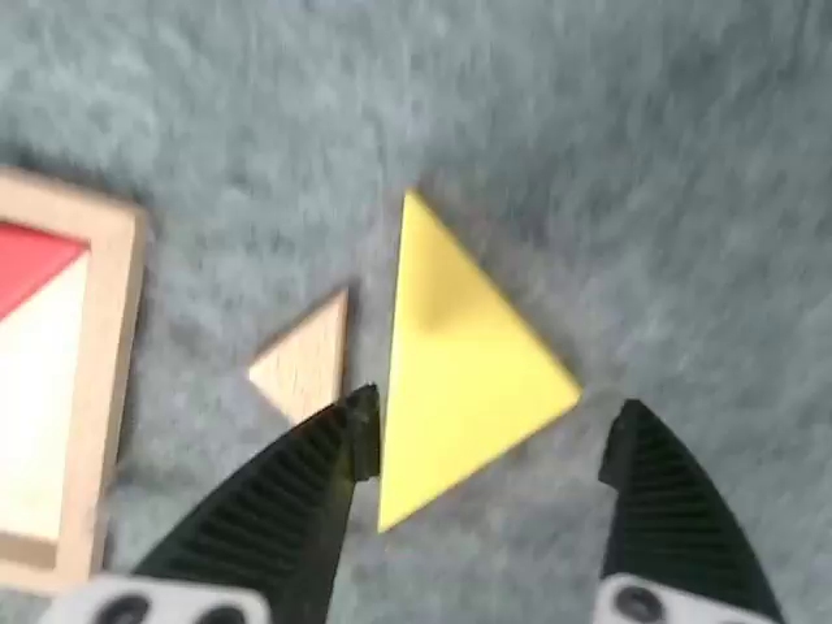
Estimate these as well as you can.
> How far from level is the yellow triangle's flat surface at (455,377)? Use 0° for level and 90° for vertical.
1 degree
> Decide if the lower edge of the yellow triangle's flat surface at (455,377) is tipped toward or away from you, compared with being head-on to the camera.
Away
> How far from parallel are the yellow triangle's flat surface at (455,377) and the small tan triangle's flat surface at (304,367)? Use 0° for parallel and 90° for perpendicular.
5 degrees
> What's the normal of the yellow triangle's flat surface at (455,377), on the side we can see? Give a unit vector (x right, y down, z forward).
(-0.02, 0.33, -0.94)
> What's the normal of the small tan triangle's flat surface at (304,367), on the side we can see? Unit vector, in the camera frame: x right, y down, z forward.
(-0.10, 0.36, -0.93)
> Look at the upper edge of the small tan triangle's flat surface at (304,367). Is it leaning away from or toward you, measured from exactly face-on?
Toward
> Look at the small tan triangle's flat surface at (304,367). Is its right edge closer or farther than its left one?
Closer
